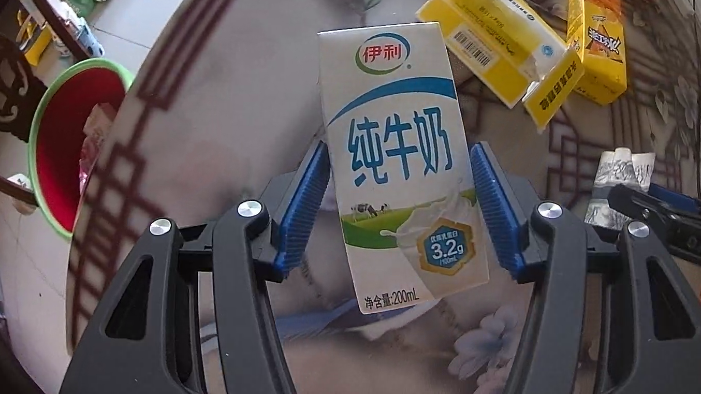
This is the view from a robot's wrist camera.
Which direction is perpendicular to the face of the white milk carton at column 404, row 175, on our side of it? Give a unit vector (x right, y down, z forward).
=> x=-0.01, y=0.08, z=-1.00
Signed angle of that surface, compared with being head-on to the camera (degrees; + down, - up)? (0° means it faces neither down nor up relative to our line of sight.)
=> 0
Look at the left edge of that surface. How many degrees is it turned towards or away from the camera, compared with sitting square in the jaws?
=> 8 deg towards
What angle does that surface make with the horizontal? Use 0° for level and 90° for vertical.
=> 11 deg
